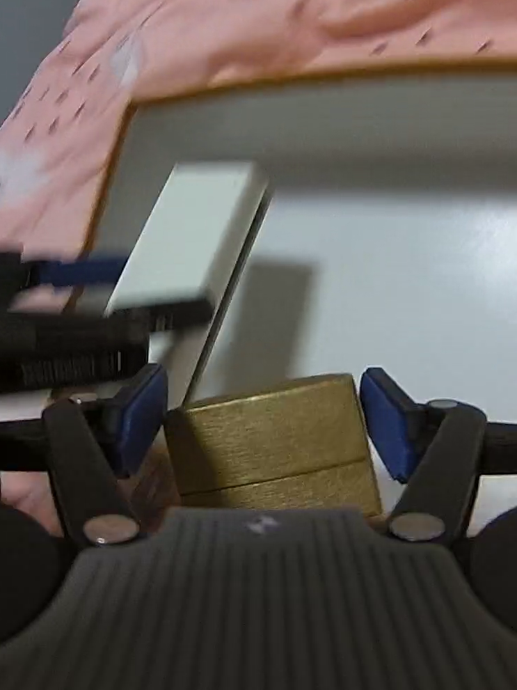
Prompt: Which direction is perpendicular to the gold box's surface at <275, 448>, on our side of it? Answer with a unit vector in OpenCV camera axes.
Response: (-0.12, -0.07, -0.99)

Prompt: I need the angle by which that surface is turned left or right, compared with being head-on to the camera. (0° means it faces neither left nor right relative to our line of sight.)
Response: left by 5°

